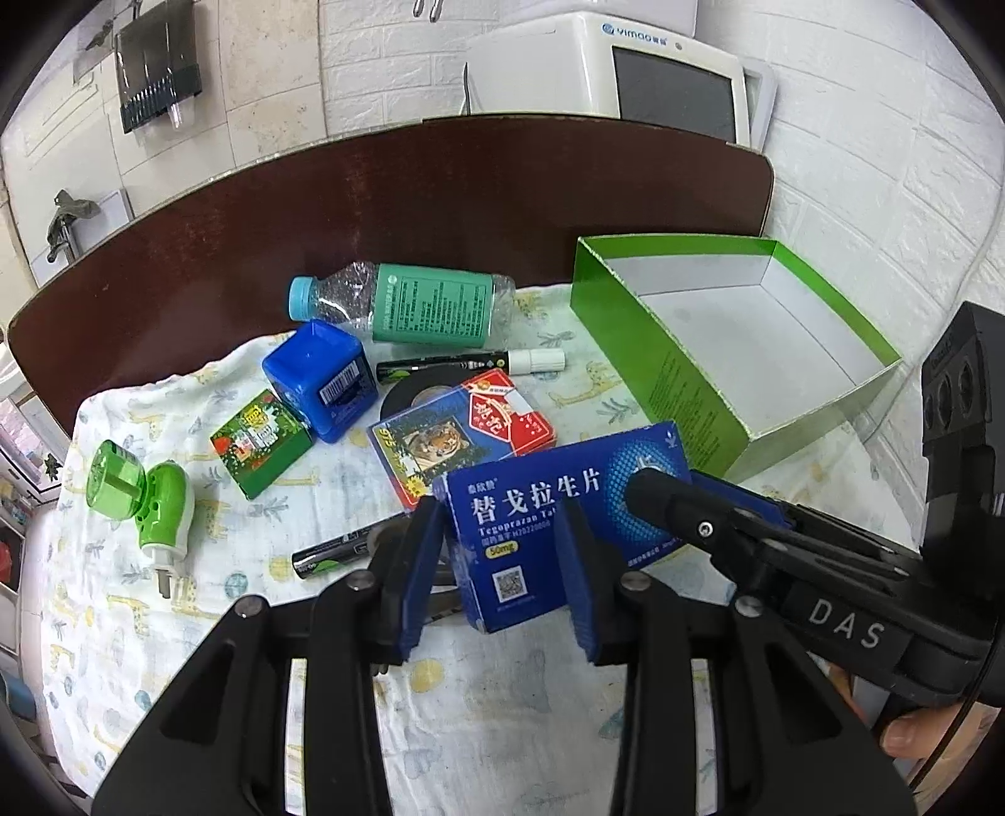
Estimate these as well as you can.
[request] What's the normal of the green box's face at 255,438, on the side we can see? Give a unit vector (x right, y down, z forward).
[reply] (-0.01, -0.64, -0.77)
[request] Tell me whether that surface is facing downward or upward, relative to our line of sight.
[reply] up
